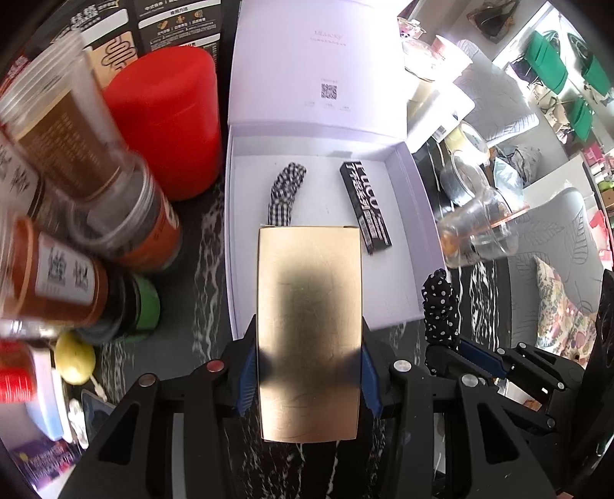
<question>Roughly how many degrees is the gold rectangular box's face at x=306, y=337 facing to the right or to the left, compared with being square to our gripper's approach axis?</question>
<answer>To the right by 2°.</answer>
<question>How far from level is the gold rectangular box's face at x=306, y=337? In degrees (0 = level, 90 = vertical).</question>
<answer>12°.</answer>
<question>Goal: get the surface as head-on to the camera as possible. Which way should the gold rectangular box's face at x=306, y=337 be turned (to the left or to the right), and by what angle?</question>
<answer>Turn it to the left by 3°.</answer>
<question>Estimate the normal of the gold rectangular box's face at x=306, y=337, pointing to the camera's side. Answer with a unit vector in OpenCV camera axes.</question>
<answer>x=0.05, y=-0.16, z=-0.99</answer>
